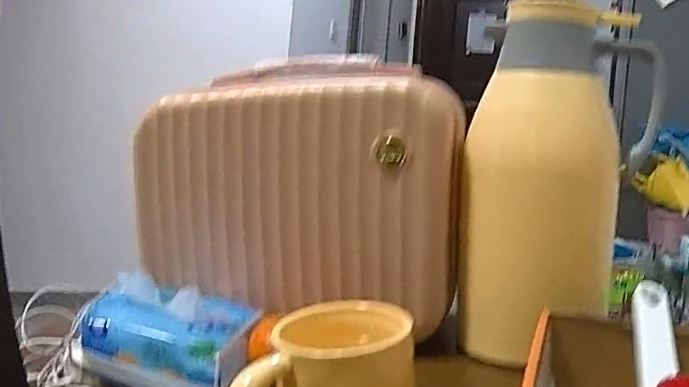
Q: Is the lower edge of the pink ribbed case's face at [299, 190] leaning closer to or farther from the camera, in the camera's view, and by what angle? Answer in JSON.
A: {"direction": "farther", "degrees": 8}
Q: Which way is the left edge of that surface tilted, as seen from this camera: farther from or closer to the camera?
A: farther
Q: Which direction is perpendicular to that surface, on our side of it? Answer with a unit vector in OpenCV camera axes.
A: x=-0.27, y=0.13, z=-0.95
